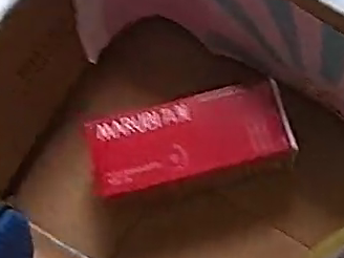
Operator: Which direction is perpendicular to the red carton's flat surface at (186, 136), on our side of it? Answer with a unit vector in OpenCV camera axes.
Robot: (-0.07, -0.31, -0.95)
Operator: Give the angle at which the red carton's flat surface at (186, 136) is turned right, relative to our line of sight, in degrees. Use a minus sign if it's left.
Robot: -3
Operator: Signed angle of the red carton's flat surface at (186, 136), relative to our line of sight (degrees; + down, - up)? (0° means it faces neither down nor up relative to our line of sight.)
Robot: -17
